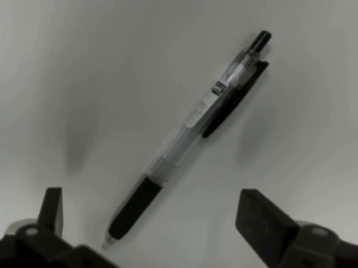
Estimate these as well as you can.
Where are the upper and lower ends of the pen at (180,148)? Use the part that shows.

(272,34) and (101,245)

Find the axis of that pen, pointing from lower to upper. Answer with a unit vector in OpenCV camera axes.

(0.61, -0.79, -0.01)

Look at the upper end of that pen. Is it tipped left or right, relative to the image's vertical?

right

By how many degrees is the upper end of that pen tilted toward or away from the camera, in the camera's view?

3 degrees toward the camera

